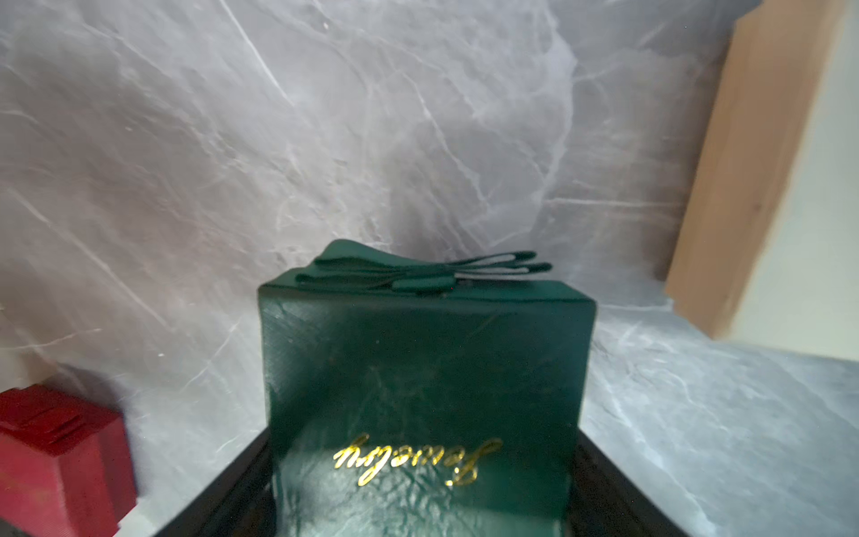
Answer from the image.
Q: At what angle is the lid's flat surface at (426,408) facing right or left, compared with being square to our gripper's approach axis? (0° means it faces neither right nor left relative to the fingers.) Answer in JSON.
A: {"direction": "left", "degrees": 1}
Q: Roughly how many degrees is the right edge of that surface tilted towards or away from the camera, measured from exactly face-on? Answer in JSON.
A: {"direction": "none", "degrees": 0}
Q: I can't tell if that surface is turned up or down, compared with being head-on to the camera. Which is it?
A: Down.
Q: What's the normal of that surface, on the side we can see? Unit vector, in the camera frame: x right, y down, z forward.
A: (0.00, 0.16, -0.99)
